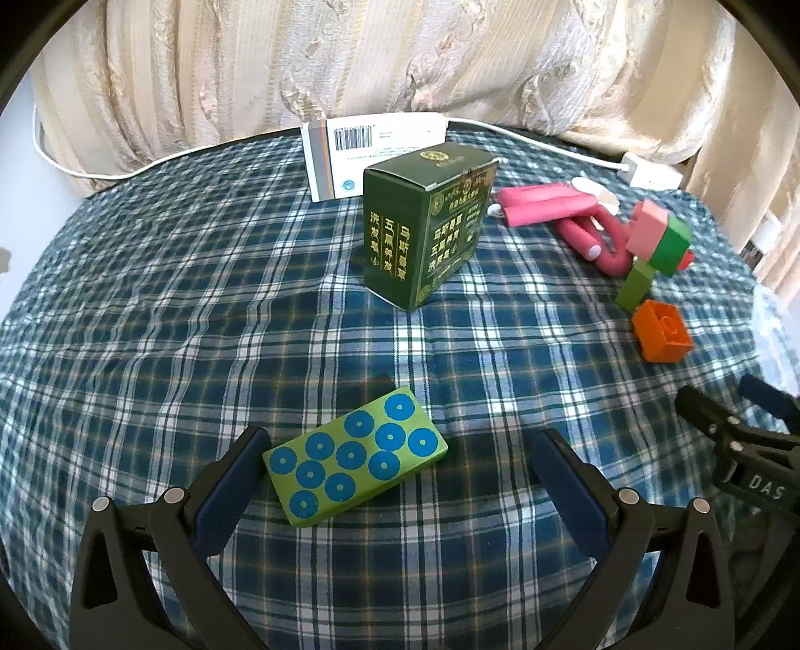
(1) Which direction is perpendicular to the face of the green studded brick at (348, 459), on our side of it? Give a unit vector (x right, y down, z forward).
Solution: x=0.02, y=-0.60, z=-0.80
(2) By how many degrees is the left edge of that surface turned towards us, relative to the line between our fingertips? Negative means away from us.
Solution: 1
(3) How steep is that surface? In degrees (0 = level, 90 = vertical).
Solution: 1 deg.
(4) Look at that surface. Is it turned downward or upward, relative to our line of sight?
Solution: Up.
